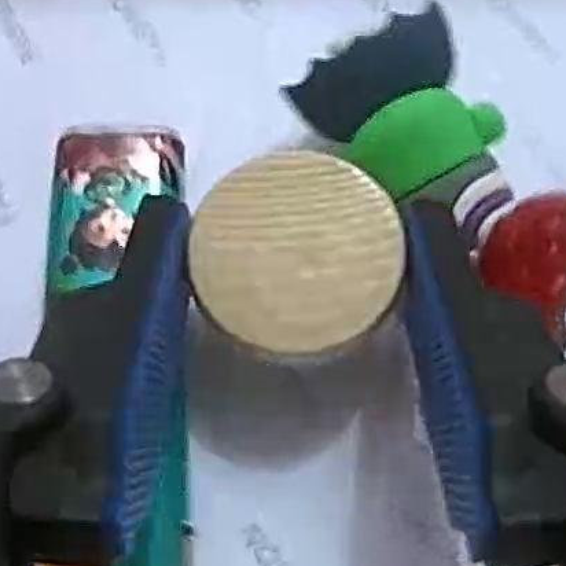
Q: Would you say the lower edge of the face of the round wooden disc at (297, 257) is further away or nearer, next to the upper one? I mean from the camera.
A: nearer
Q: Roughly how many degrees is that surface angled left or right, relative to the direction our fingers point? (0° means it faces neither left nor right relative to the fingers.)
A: 1° left
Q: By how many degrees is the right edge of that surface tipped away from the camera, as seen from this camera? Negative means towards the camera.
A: 1
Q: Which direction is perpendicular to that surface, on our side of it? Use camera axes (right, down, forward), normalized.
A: [-0.01, -0.16, -0.99]
